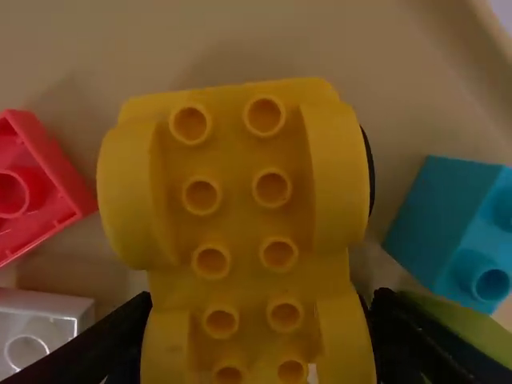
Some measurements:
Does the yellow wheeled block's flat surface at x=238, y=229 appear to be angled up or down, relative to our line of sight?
down

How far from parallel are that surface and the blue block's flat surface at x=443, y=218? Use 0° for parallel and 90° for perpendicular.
83 degrees

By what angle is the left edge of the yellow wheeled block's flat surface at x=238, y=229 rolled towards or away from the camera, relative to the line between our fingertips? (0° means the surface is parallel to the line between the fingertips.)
1 degree towards the camera

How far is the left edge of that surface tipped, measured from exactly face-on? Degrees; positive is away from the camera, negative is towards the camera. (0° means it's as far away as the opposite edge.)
4

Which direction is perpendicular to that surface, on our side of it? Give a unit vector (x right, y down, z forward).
(-0.01, 0.18, -0.98)

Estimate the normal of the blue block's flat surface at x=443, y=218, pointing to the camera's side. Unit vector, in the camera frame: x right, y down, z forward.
(-0.91, -0.37, -0.18)

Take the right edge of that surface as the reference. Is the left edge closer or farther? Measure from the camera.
farther

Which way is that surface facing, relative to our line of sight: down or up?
up

